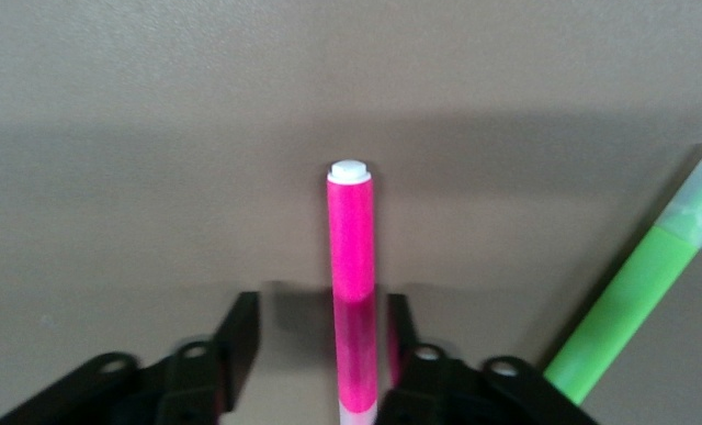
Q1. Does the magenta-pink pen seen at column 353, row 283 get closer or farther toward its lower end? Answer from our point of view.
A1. farther

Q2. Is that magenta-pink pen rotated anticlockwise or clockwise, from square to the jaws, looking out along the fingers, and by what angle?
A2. 2° anticlockwise

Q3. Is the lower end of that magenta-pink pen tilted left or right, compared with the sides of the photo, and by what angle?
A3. 2° right

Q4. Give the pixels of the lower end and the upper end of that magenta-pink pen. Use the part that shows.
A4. column 360, row 424 and column 348, row 160

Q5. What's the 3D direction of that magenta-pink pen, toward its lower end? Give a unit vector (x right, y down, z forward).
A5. [0.04, 0.93, 0.35]

